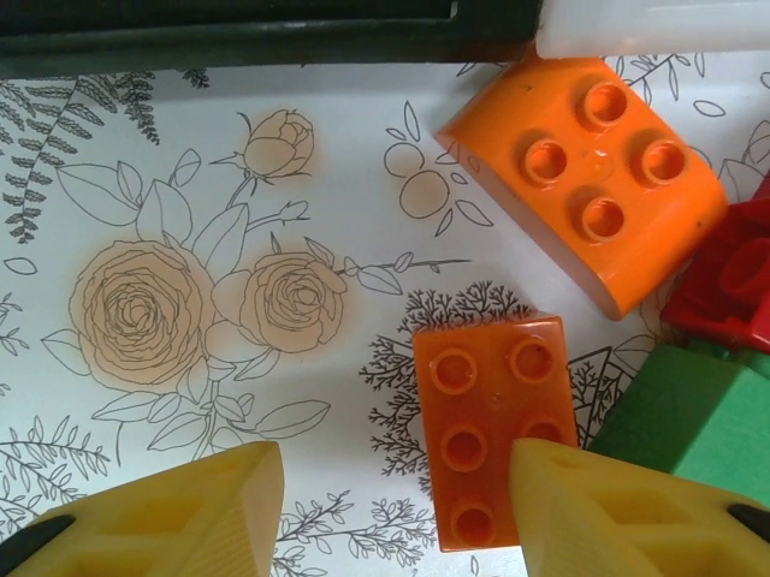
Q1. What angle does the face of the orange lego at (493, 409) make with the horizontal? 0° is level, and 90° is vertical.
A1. 2 degrees

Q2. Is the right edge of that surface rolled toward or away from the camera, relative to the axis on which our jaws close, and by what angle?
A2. 5 degrees toward

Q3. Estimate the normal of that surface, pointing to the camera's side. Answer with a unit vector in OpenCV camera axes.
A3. x=-0.11, y=0.00, z=-0.99

